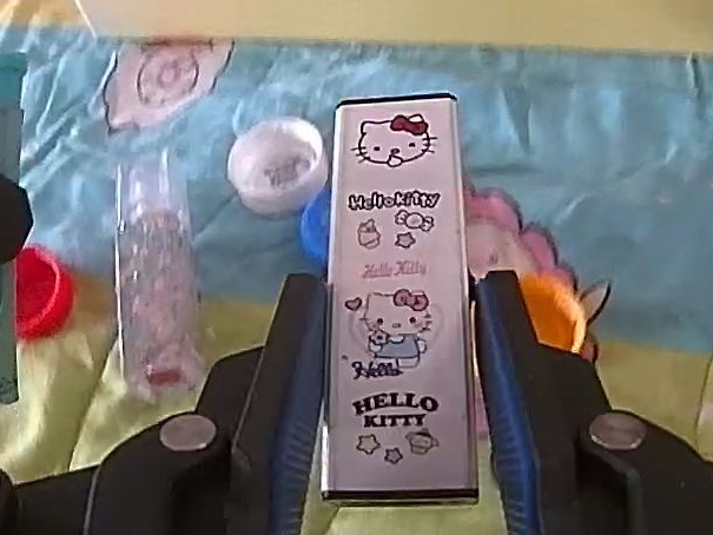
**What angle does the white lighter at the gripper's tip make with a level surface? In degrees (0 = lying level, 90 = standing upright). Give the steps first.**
Ends: lower (399, 505); upper (395, 93)
Axis, upper to lower (right, down, forward): x=-0.02, y=0.92, z=-0.39
Up: x=-0.18, y=-0.53, z=-0.83
Result: 10 deg

